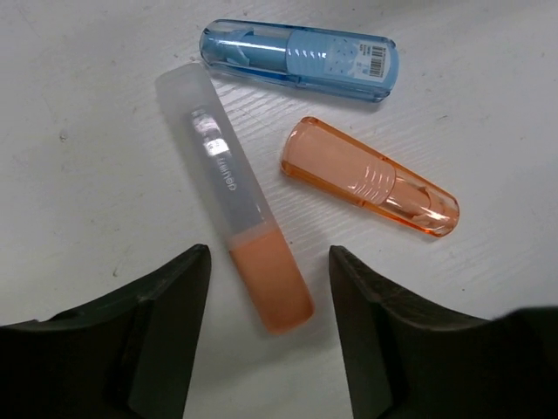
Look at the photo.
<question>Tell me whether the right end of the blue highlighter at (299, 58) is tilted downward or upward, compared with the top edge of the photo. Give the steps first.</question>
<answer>Ends: right (397, 75); left (199, 41)
Result: down</answer>
